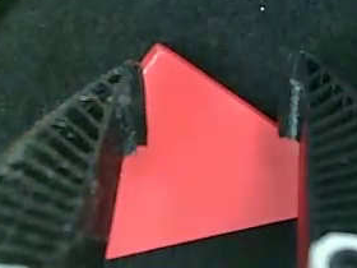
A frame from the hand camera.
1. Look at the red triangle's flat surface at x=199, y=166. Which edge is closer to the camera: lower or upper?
the upper edge
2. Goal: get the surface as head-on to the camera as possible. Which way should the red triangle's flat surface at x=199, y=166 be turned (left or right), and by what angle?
turn it 10° left
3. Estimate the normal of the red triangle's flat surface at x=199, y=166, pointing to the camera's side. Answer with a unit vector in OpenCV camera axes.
x=0.13, y=0.35, z=-0.93
